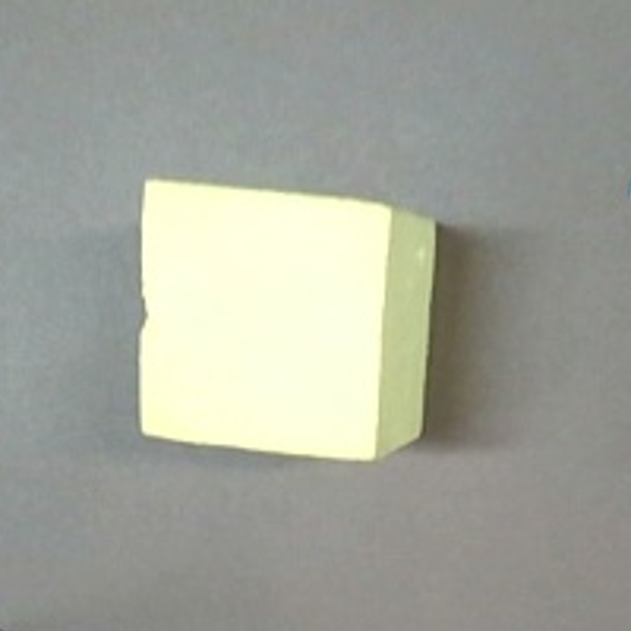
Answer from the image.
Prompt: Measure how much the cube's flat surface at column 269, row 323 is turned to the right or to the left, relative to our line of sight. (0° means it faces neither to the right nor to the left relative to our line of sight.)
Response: To the left by 16°.

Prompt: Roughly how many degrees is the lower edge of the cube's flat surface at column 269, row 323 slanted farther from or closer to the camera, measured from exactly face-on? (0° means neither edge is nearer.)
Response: Farther from the camera by 1°.

